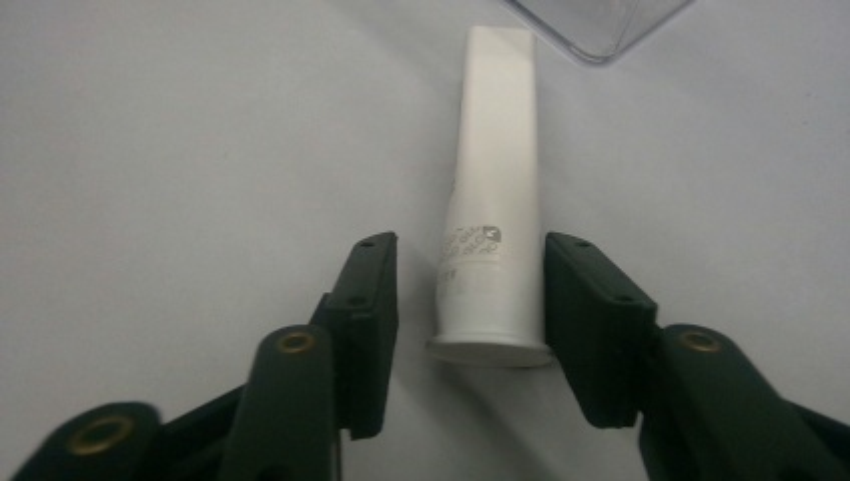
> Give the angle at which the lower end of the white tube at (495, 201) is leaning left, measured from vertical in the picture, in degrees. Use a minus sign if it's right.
2
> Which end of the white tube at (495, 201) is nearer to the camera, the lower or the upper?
The lower end.
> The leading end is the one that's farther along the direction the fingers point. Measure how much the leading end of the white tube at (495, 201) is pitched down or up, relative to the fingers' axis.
46 degrees up.
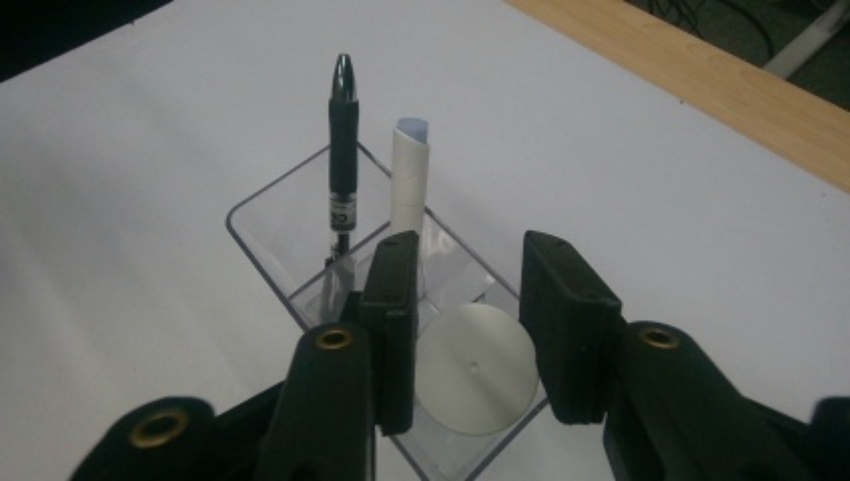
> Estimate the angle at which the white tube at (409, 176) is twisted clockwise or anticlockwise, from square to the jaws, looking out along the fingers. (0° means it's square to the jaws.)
4 degrees clockwise.
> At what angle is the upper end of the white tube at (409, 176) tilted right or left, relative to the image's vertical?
3 degrees right.
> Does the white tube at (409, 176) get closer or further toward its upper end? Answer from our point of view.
Closer.
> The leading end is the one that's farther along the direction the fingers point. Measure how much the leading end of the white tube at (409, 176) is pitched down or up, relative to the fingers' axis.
72 degrees down.
